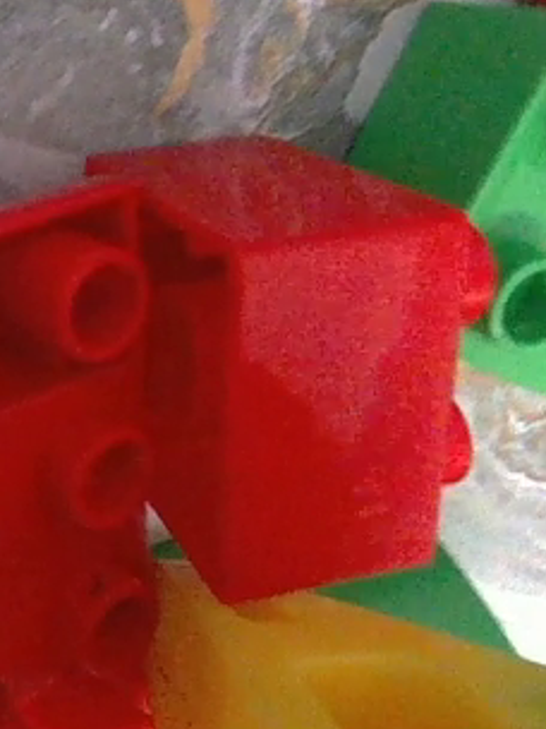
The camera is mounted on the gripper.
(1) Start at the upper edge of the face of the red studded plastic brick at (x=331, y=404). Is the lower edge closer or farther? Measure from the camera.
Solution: Farther
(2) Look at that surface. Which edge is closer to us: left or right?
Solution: Left
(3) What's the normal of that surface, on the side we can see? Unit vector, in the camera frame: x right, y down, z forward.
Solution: (0.48, 0.37, -0.80)
